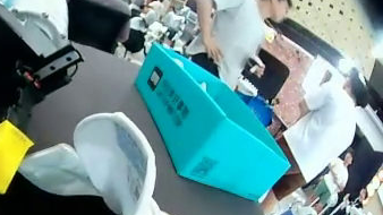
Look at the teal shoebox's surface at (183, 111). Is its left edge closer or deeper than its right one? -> deeper
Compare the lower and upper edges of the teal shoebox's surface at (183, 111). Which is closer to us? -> lower
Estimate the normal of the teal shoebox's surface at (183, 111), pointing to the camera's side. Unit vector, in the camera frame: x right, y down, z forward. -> [-0.71, -0.33, -0.62]
